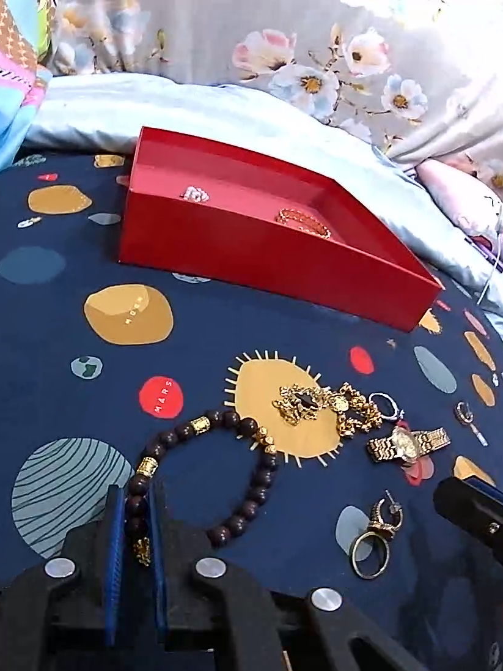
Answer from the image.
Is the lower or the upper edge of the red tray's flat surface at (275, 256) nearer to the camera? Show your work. Normal (right, down, forward): [0.16, 0.67, -0.72]
Result: upper
